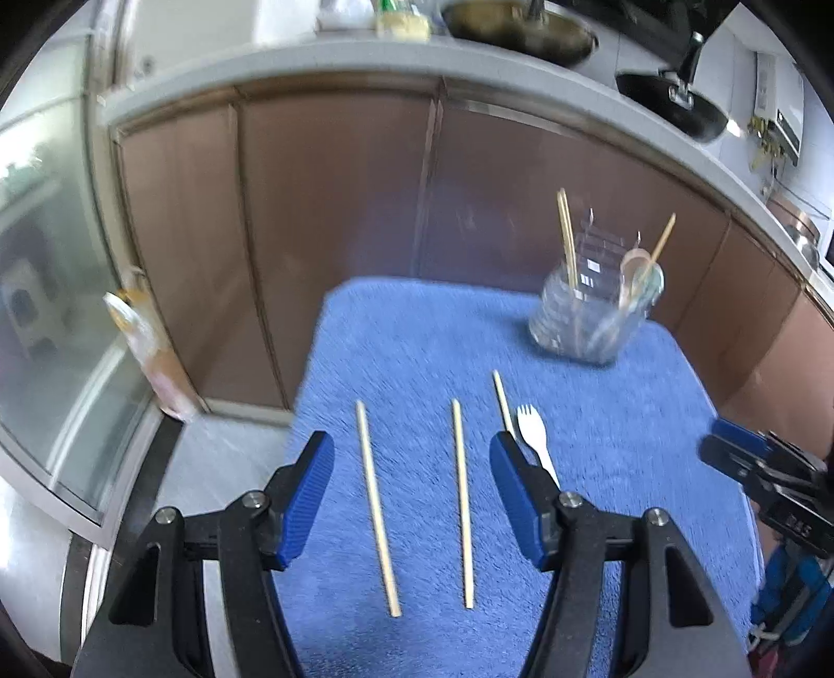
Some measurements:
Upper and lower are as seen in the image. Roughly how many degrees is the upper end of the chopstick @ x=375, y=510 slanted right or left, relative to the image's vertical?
left by 10°
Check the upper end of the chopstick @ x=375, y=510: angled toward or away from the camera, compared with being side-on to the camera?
away
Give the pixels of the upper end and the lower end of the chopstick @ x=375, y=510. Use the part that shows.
x=359, y=400 and x=397, y=617
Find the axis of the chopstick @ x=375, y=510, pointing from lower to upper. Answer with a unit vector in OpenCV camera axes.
(-0.21, -0.66, 0.72)
